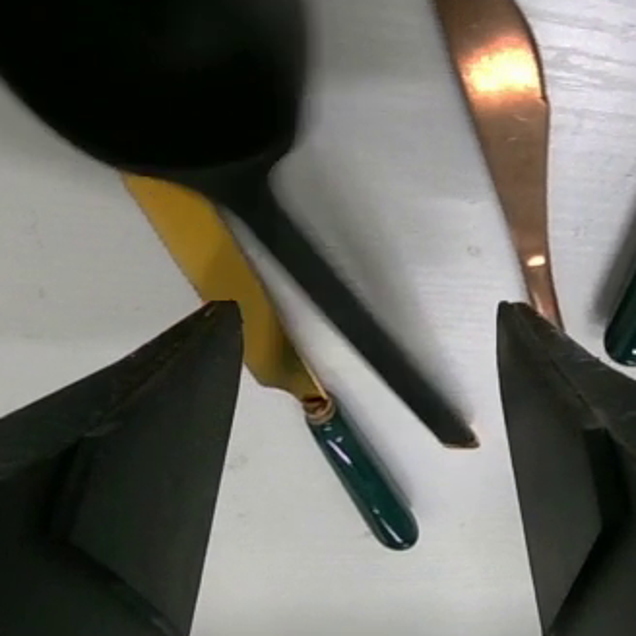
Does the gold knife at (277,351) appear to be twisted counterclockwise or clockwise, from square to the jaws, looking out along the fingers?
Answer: counterclockwise
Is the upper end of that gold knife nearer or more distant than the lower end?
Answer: nearer
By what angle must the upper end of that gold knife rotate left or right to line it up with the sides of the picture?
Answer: turn it 34° right
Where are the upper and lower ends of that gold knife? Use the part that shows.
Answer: (147,160) and (411,546)
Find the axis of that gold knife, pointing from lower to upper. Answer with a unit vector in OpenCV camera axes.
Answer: [-0.39, -0.65, -0.65]
